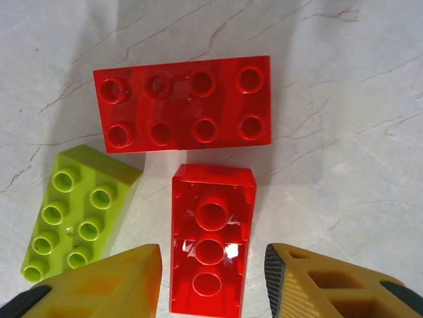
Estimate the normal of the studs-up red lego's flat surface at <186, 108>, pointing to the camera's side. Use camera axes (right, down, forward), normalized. (-0.06, 0.25, -0.97)
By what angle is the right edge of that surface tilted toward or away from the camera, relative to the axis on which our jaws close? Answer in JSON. {"direction": "toward", "degrees": 4}
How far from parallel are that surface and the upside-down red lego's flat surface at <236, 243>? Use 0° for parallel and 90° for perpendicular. 1°
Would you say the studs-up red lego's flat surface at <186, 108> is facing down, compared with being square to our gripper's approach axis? no
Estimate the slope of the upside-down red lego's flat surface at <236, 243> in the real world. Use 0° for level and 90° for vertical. 1°
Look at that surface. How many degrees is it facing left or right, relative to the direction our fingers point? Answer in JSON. {"direction": "left", "degrees": 3}
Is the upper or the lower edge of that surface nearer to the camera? upper
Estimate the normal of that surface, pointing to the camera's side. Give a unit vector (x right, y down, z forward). (-0.05, 0.27, -0.96)
